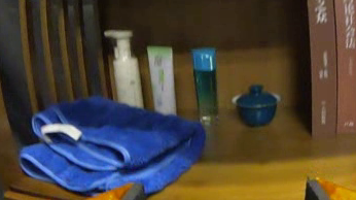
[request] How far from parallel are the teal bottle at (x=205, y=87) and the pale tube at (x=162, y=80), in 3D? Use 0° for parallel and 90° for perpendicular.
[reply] 16 degrees
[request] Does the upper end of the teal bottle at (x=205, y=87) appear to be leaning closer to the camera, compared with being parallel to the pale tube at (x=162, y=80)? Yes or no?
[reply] yes
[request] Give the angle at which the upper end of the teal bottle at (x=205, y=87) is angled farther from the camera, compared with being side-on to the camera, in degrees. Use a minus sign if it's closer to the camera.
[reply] -25
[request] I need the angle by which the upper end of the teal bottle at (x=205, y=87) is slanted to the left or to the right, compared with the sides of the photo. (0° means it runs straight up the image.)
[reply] 5 degrees left
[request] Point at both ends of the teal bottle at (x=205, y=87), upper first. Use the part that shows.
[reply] (x=202, y=48) and (x=209, y=126)
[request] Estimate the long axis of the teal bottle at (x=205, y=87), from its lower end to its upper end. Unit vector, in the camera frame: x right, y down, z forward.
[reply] [-0.10, -0.89, -0.44]
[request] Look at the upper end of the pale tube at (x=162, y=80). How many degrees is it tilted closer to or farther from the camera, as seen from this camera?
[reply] 7 degrees closer
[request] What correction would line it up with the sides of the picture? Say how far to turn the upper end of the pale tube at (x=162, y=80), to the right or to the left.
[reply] turn it 6 degrees right
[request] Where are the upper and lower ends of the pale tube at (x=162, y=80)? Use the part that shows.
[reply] (x=158, y=45) and (x=165, y=115)
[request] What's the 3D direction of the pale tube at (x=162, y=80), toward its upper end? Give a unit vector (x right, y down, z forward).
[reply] [-0.08, -0.98, -0.18]
